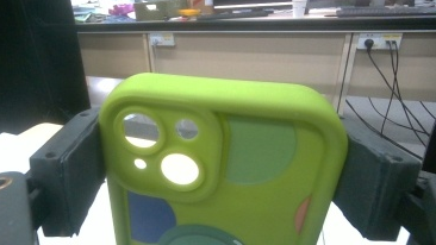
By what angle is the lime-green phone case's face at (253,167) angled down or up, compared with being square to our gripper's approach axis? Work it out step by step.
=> Normal (right, down, forward): [-0.02, 0.35, -0.94]
Fingers: [-0.13, -0.37, 0.92]
Result: up by 1 degree
